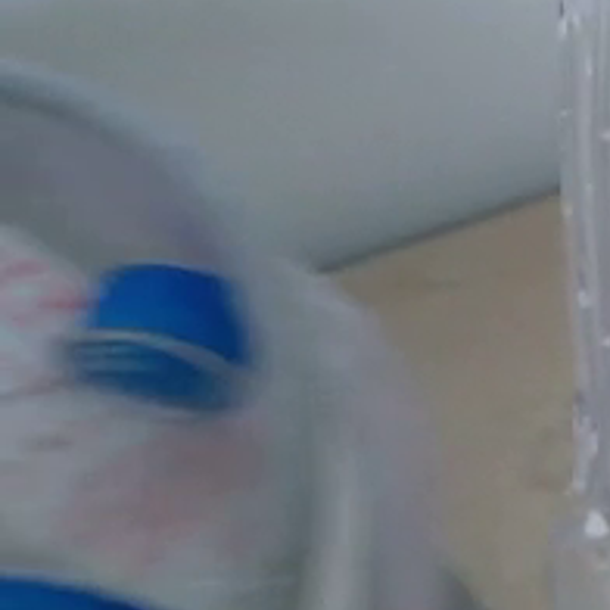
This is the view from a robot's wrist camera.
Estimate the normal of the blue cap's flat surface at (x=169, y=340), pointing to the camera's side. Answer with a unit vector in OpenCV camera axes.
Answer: [-0.22, -0.49, -0.84]
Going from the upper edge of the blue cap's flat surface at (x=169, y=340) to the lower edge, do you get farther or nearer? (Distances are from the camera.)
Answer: nearer
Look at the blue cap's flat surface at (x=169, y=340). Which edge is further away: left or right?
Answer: left
